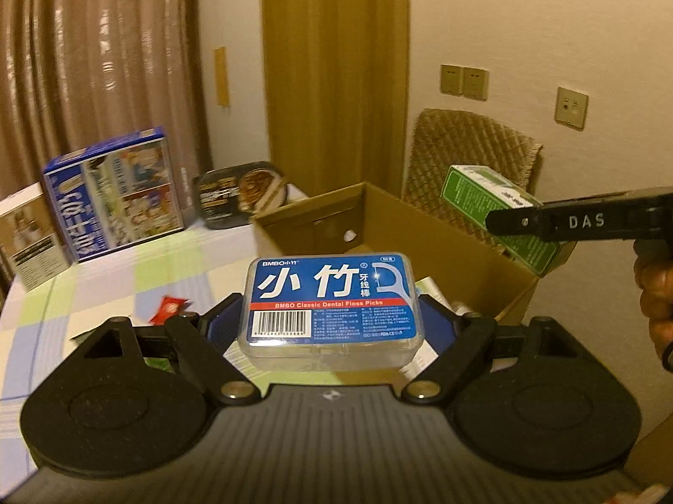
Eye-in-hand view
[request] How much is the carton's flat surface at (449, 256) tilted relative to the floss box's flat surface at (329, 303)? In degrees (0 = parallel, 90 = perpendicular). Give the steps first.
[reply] Normal (right, down, forward): (-0.83, 0.36, -0.44)
Other normal: (0.00, -0.66, -0.75)
Result: 85 deg
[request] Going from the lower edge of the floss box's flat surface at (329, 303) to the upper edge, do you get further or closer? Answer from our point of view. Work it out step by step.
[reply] Normal (right, down, forward): (0.00, -0.66, -0.75)
Result: further
